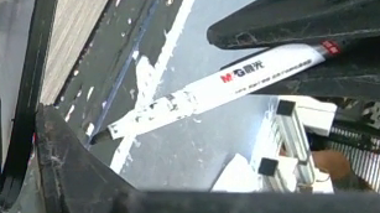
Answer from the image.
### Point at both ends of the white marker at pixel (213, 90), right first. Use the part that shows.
(335, 39) and (103, 136)

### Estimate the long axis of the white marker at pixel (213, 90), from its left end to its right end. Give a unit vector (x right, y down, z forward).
[0.86, -0.38, 0.35]

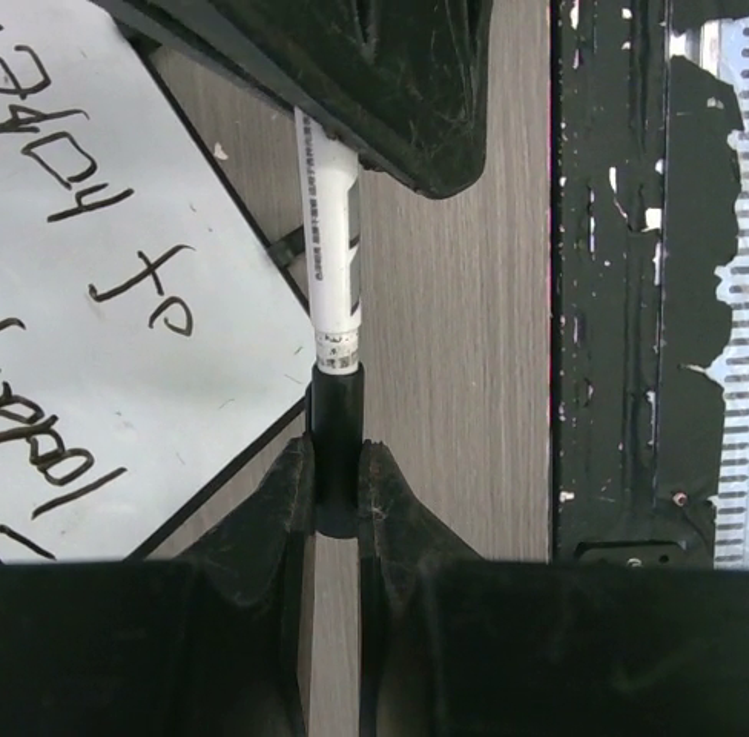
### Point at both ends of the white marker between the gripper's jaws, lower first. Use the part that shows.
(339, 374) and (324, 108)

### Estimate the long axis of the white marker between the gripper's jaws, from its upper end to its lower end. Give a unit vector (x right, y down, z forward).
[0.02, 0.85, 0.52]

